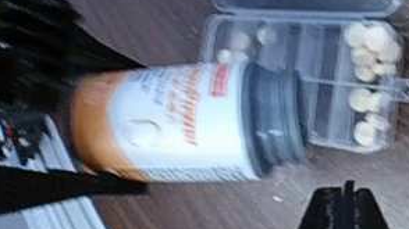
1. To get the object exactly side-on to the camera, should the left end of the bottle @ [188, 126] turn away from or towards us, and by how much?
Turn it towards us by 20 degrees
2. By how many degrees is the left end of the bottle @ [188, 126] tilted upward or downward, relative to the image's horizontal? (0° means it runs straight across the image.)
Down by 2 degrees
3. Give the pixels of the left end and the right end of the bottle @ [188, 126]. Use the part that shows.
[70, 126] and [306, 119]
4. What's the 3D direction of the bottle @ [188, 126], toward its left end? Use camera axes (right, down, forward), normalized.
[-0.95, 0.06, 0.30]
